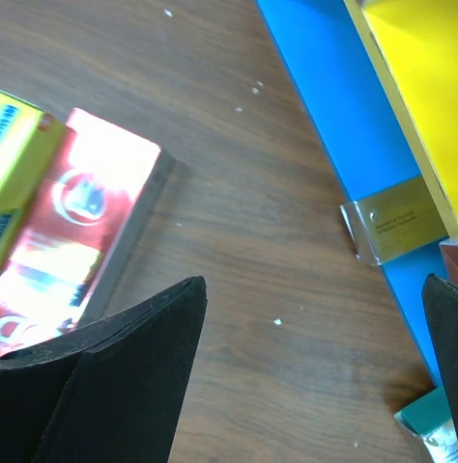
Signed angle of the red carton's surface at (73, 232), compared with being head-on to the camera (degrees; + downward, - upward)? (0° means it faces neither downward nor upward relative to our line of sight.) -1
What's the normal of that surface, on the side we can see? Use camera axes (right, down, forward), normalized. (-0.06, -0.01, -1.00)
